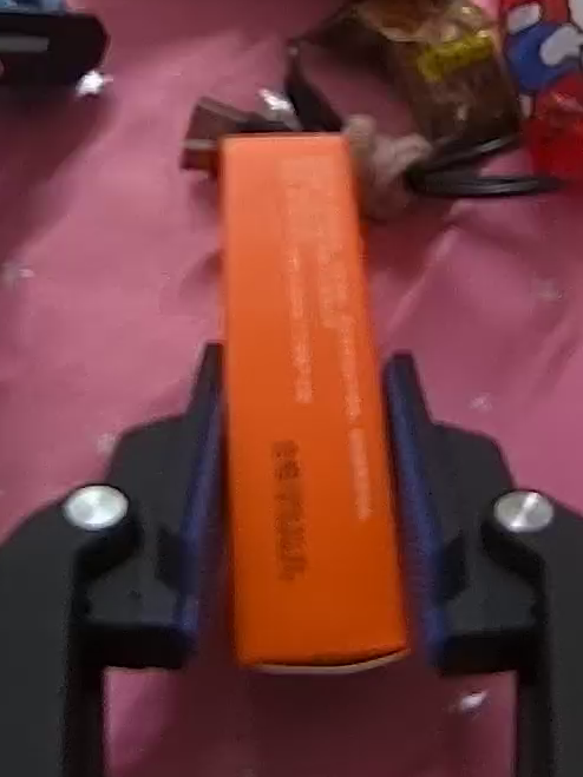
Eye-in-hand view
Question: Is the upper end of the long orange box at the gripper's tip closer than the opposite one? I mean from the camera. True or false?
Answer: False.

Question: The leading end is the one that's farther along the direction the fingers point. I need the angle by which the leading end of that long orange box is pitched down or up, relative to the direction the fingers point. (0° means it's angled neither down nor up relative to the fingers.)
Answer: Up by 40°.

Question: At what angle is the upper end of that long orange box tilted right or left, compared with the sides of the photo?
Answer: Left by 5°.

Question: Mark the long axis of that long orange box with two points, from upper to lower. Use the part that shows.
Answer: 284,131 and 331,671

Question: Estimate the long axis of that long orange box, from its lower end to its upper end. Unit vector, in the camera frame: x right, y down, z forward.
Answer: [-0.07, -0.93, 0.35]

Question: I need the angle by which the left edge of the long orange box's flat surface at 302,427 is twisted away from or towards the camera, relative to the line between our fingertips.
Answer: Away by 1°.

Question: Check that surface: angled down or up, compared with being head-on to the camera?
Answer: Up.

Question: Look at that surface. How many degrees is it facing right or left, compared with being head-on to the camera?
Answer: Left by 1°.

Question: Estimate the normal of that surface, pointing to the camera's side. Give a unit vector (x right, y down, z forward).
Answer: [-0.03, -0.35, -0.94]

